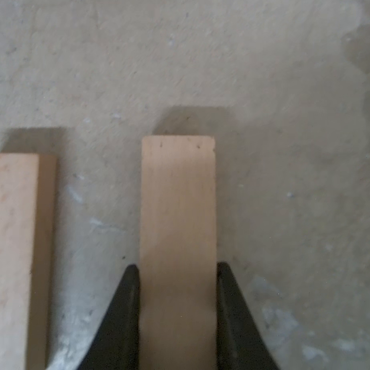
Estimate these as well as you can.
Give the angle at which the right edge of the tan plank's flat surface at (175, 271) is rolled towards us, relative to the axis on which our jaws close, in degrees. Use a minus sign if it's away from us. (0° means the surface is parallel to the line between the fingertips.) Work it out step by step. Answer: Normal (right, down, forward): x=0.06, y=-0.01, z=-1.00
Line between the fingertips: x=1.00, y=-0.01, z=0.06
Result: 0
